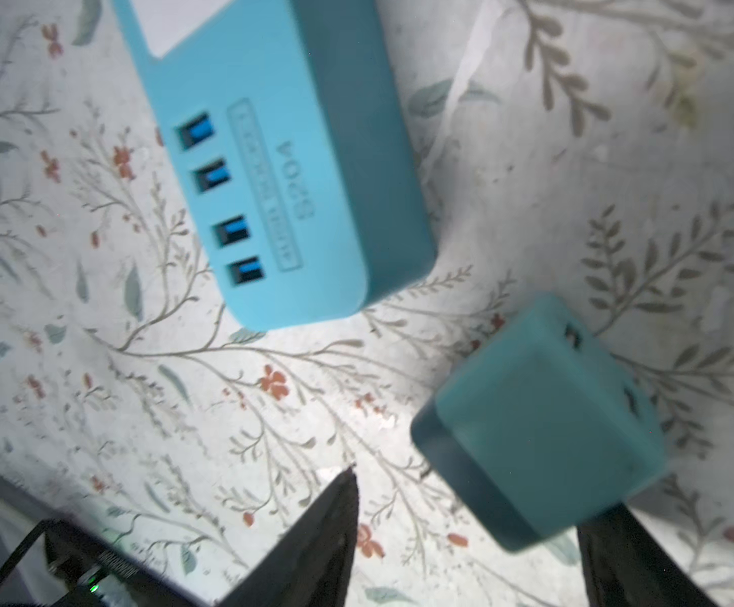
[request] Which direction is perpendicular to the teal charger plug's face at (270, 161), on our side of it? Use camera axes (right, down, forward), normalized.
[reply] (-0.61, 0.30, -0.74)
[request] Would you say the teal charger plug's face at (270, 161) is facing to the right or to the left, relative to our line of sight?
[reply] Left.
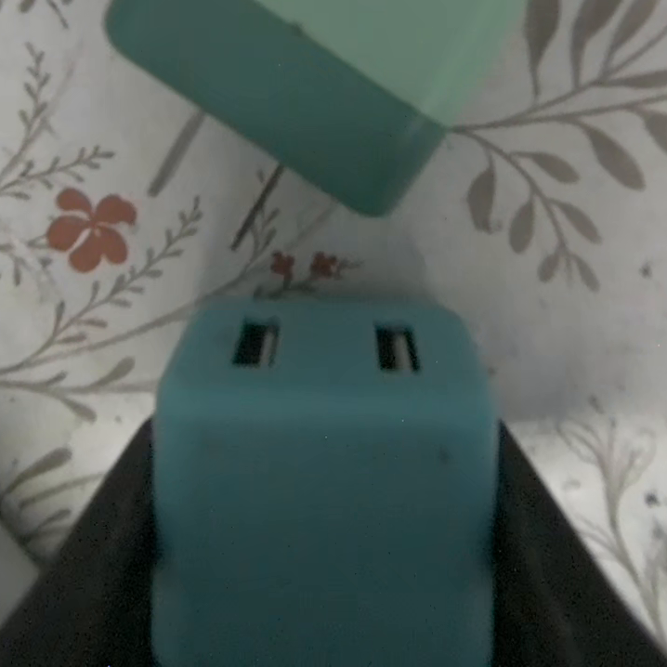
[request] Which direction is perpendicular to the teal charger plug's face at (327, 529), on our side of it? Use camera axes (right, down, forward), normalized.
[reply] (0.04, 0.38, -0.93)
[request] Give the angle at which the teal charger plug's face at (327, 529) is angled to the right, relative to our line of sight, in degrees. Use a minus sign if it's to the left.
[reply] 2
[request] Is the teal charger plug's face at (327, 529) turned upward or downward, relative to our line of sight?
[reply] Down.
